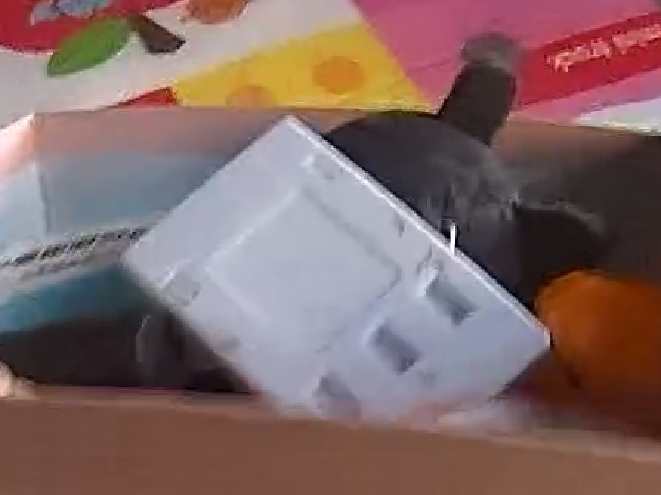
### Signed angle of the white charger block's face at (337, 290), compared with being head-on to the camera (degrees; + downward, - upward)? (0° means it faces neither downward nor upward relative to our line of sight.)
-25

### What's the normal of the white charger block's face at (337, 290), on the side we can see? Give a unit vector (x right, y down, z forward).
[-0.08, -0.46, -0.88]

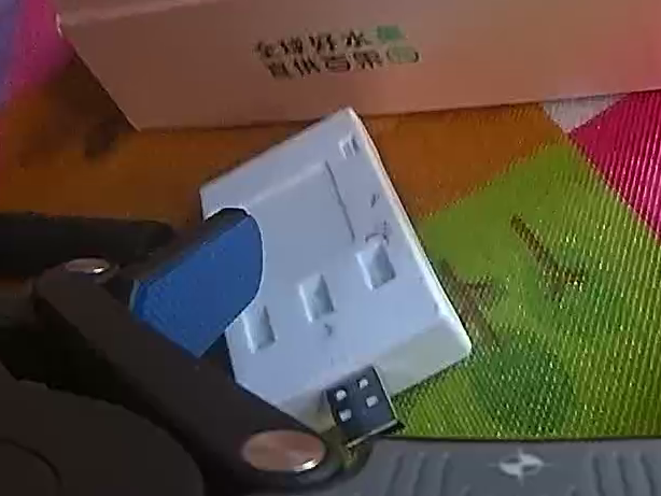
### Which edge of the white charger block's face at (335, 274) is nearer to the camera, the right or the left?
the right edge

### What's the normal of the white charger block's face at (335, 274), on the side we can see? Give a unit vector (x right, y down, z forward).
[-0.46, -0.56, -0.69]

